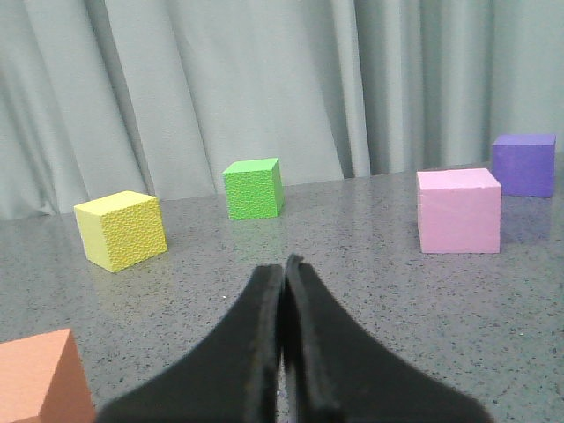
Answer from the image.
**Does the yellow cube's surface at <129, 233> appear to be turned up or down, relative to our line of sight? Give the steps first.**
Normal (right, down, forward): [0.71, 0.15, -0.69]
Result: down

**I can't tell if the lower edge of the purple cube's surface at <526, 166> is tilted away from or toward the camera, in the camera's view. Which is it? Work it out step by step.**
Normal (right, down, forward): [-0.55, 0.32, -0.77]
Result: away

